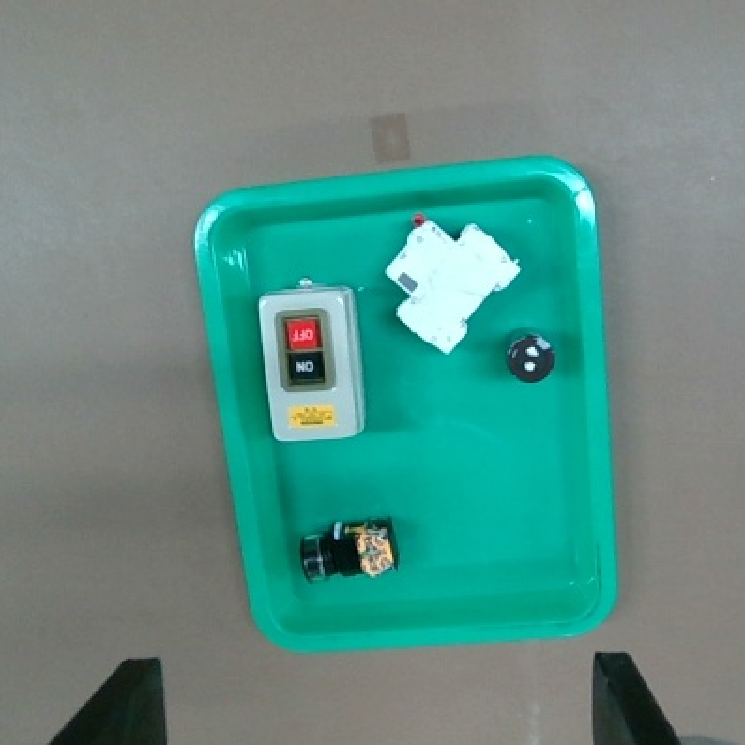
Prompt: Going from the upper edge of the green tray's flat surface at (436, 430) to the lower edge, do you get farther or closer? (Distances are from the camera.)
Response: farther

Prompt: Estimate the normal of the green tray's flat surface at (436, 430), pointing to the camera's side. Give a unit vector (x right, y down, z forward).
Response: (-0.14, 0.17, -0.98)

